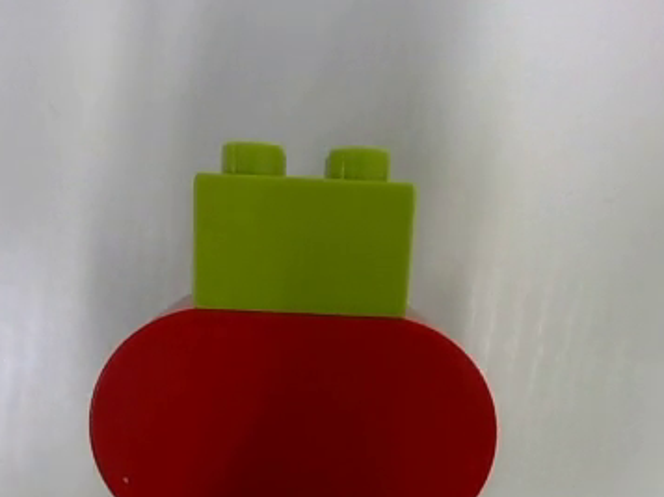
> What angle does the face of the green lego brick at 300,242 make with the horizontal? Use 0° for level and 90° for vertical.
0°
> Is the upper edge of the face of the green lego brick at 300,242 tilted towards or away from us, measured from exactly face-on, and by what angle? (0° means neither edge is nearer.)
0°
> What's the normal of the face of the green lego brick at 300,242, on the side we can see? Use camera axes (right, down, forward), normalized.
x=0.02, y=0.02, z=-1.00
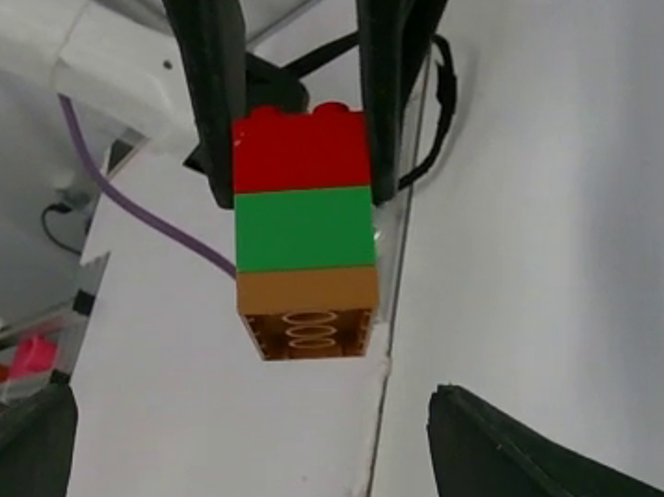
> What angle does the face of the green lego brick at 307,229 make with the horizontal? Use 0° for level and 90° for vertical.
47°
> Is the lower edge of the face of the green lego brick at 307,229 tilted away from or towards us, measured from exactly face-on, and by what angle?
18° towards
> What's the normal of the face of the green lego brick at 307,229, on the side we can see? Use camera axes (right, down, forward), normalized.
x=0.00, y=-0.29, z=-0.96
